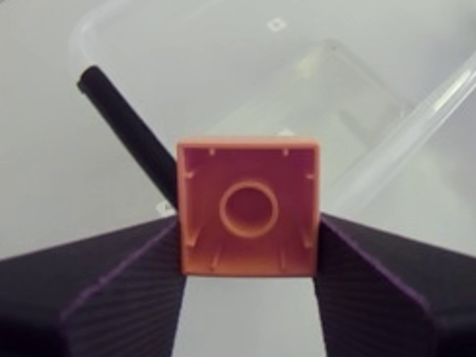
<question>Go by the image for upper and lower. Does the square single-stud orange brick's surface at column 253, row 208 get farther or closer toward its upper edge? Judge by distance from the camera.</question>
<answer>closer</answer>
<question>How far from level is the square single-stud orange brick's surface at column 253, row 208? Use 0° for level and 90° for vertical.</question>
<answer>26°</answer>
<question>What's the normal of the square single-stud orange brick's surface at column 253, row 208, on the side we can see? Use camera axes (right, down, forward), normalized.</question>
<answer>(-0.03, 0.08, -1.00)</answer>
